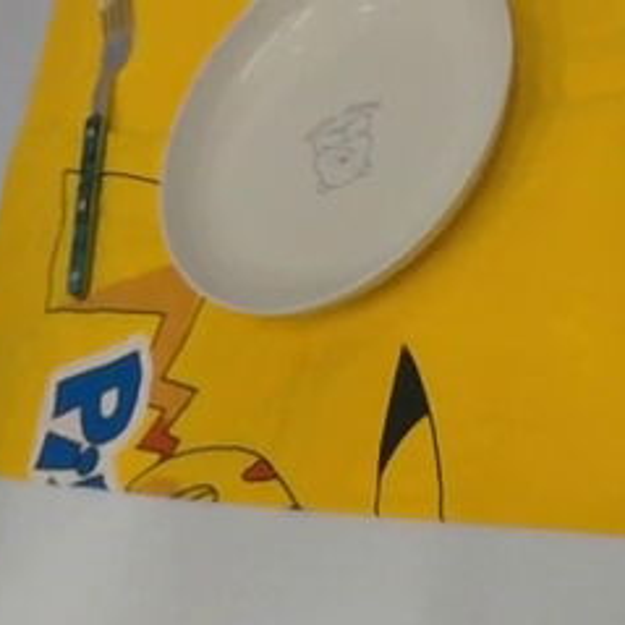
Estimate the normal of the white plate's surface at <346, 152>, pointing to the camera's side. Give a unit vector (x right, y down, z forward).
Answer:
[-0.54, -0.43, -0.72]
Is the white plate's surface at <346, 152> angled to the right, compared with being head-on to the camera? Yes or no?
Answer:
No.
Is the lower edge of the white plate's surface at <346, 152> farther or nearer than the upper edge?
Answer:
Nearer.
